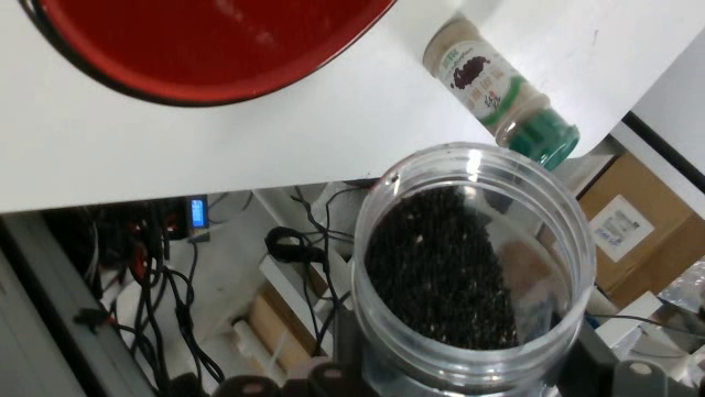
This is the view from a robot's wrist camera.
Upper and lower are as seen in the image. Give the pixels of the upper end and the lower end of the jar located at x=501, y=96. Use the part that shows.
x=438, y=32 and x=564, y=160
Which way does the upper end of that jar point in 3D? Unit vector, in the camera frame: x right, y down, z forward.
(-0.57, -0.71, 0.42)
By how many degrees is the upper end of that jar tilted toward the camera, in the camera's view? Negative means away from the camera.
-23
